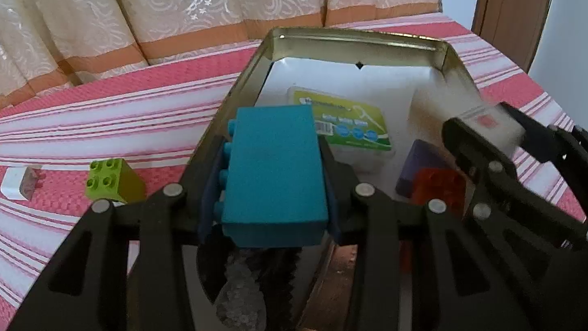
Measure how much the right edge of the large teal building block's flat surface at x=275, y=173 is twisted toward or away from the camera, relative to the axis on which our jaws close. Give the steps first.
Normal (right, down, forward): [0.03, -0.52, -0.85]
Line between the fingertips: [0.99, -0.02, 0.11]
Result: toward by 3 degrees
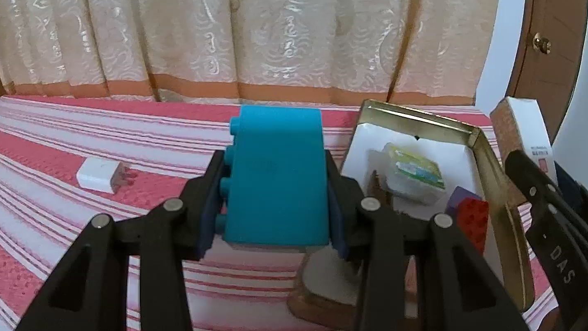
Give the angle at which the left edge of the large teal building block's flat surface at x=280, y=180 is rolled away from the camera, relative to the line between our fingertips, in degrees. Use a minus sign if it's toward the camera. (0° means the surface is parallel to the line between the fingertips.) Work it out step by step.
Normal (right, down, forward): [0.09, -0.43, -0.90]
Line between the fingertips: [0.99, -0.01, 0.10]
Result: 0
